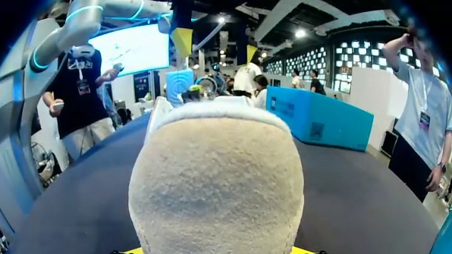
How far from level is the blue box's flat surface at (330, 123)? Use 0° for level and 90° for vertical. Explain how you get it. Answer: Normal (right, down, forward): x=0.07, y=0.25, z=-0.97
Up: x=0.02, y=-0.97, z=-0.25
Result: 90 degrees
